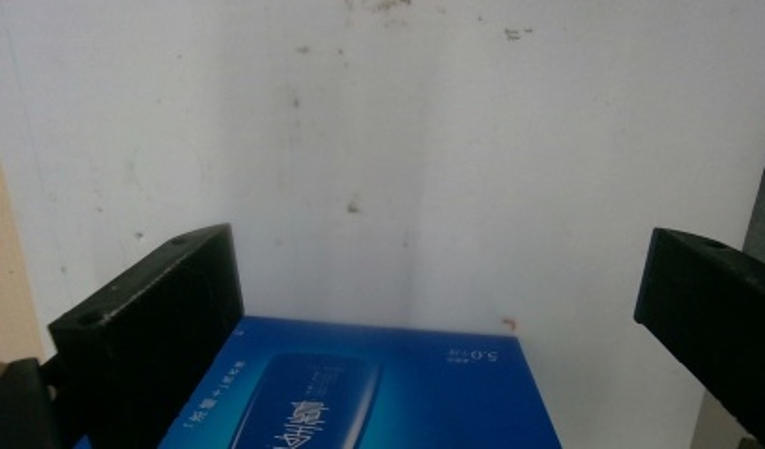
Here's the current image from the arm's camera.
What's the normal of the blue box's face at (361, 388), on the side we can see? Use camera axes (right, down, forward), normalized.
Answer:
(0.05, -0.96, -0.26)
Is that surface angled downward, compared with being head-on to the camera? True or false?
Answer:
false
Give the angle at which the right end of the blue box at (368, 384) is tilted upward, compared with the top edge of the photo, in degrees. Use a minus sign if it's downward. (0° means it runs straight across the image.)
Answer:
-1
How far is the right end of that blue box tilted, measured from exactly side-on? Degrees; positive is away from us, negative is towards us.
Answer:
2
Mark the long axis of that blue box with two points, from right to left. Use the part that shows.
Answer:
(553, 386) and (173, 380)
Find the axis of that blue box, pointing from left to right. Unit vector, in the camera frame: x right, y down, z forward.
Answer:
(1.00, 0.04, 0.04)
